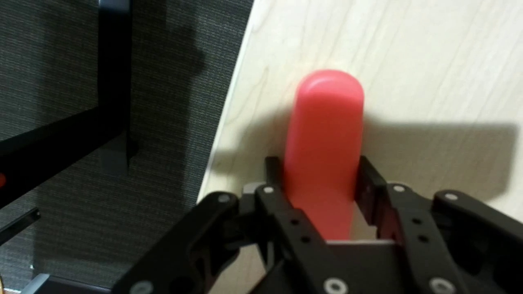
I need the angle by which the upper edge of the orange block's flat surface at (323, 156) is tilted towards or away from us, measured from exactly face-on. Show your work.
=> Normal (right, down, forward): (0.04, 0.22, -0.97)
Result: 15 deg towards
